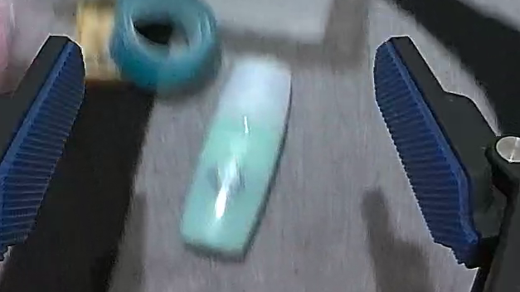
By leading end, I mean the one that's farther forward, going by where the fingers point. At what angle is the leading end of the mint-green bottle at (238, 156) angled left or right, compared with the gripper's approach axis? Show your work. Ends: upper (264, 57); lower (209, 253)
Axis, lower to upper (right, down, forward): (0.22, -0.90, 0.39)
Fingers: (-0.06, -0.65, 0.76)
Result: 16 deg right
